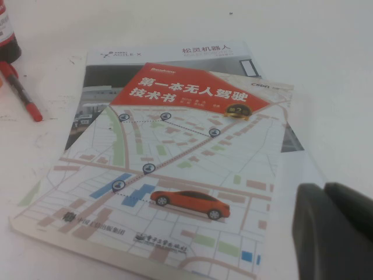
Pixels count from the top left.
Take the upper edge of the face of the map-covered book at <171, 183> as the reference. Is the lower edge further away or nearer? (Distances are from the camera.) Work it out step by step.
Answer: Normal (right, down, forward): x=0.00, y=-0.76, z=-0.65
Result: nearer
